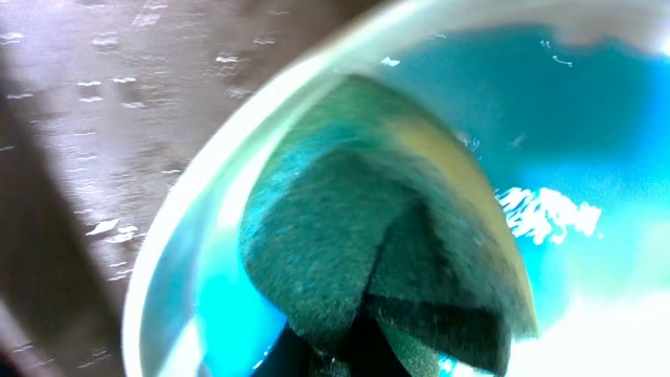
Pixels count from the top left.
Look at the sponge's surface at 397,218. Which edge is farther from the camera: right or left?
right
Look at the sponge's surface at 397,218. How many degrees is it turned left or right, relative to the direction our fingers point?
13 deg right
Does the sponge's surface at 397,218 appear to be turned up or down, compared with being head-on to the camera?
down
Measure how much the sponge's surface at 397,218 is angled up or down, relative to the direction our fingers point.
19 deg up
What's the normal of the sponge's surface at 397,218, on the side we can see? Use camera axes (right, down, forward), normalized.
(0.21, 0.12, -0.97)
